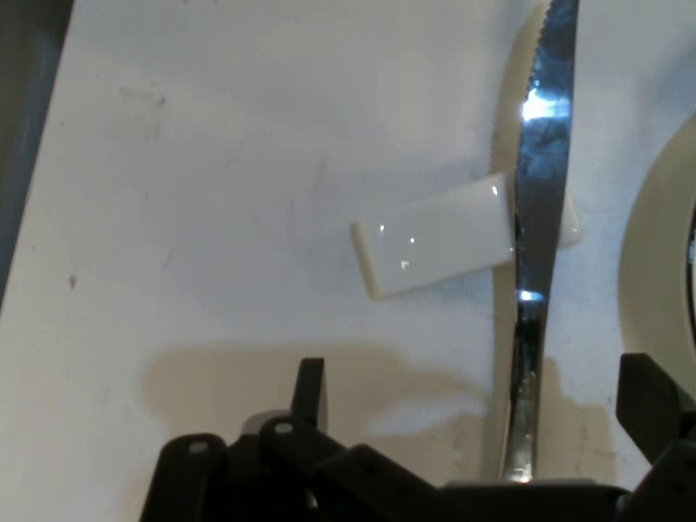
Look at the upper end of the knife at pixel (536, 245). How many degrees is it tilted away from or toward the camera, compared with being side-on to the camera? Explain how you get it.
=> Ends: upper (555, 0); lower (519, 482)
Axis, lower to upper (right, down, forward): (0.06, -1.00, -0.06)
Result: Toward by 1°.
